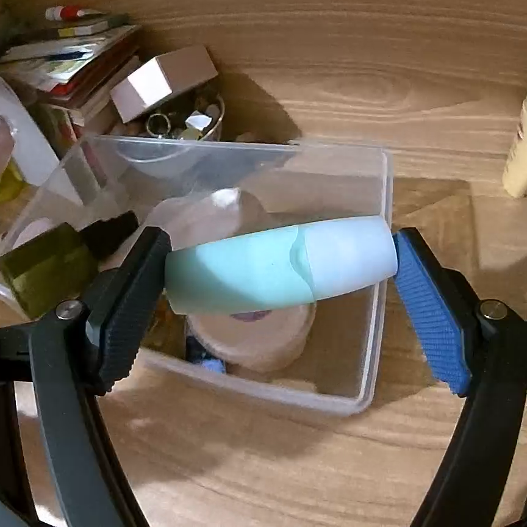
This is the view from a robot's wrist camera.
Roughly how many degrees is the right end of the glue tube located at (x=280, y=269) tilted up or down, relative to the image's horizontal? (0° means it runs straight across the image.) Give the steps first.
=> Ends: right (x=393, y=242); left (x=165, y=288)
Result: 11° up
